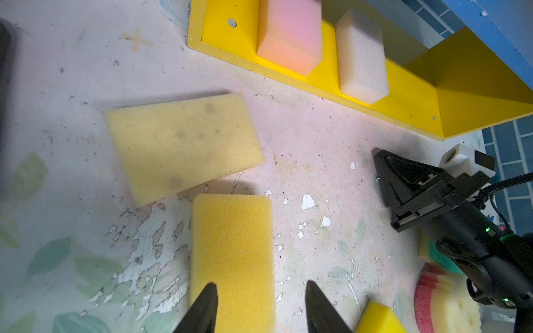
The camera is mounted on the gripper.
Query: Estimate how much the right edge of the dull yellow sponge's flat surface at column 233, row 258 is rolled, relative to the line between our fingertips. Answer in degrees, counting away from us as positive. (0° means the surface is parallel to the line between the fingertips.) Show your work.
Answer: Normal (right, down, forward): (0.44, -0.23, -0.87)
Line between the fingertips: (1.00, 0.00, 0.05)
Result: 23
